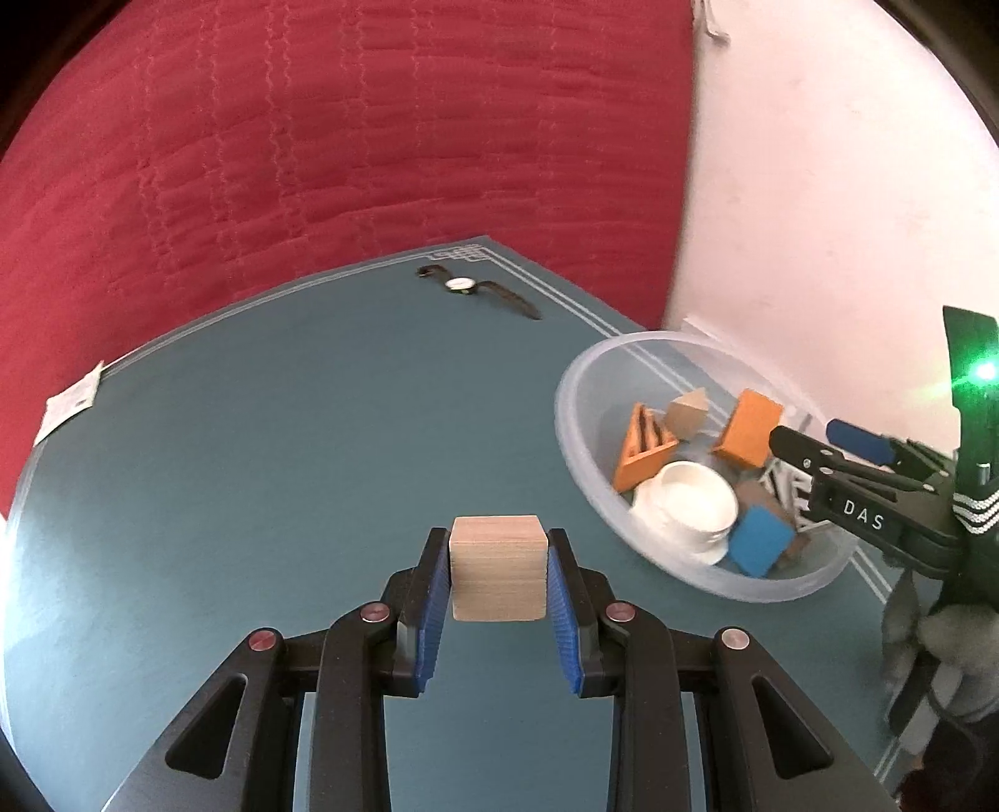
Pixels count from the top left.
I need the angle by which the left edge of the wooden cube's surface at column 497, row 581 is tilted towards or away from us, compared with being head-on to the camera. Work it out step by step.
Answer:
Normal (right, down, forward): x=0.01, y=0.21, z=-0.98
Result: 1° towards
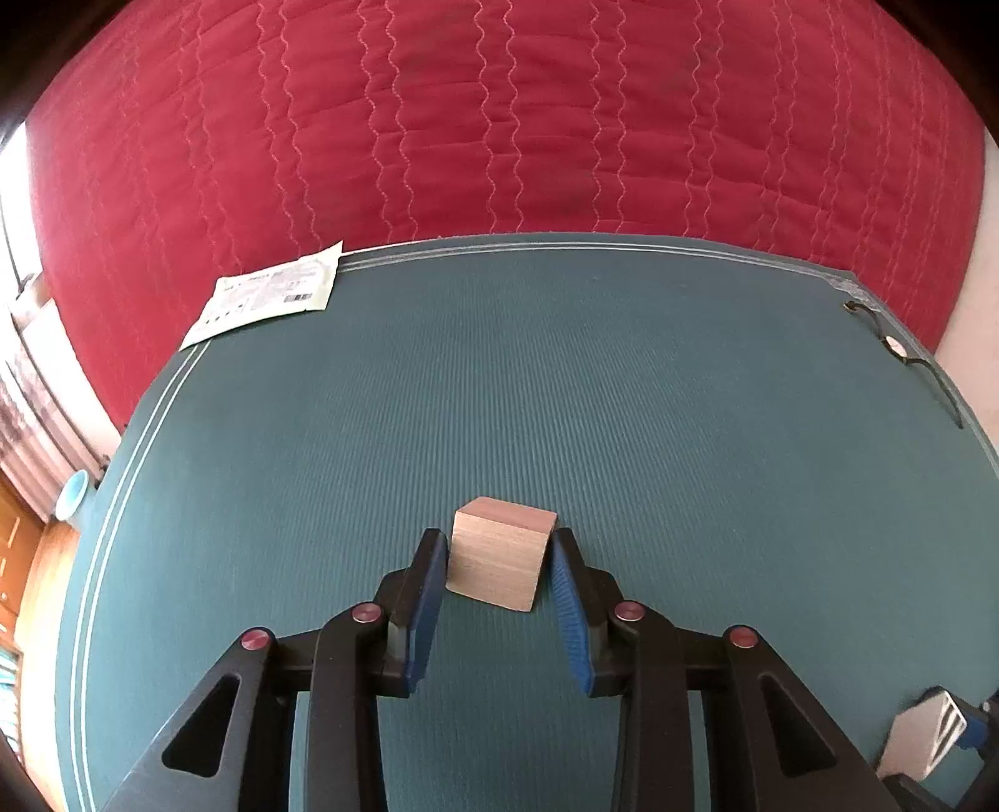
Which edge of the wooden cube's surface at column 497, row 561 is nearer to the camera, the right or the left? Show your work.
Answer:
Normal (right, down, forward): x=-0.29, y=-0.08, z=-0.95
Result: Right
